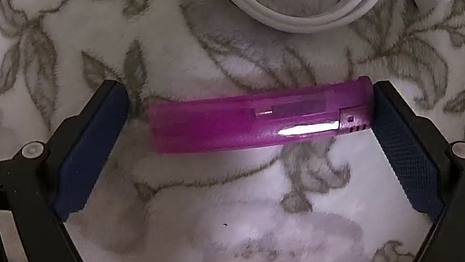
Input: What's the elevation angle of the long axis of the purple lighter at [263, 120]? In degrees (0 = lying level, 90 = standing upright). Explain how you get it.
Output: Ends: right [374, 100]; left [149, 130]
Axis, left to right (right, down, forward): (0.99, -0.11, -0.09)
Up: (-0.05, 0.25, -0.97)
Result: 0 degrees
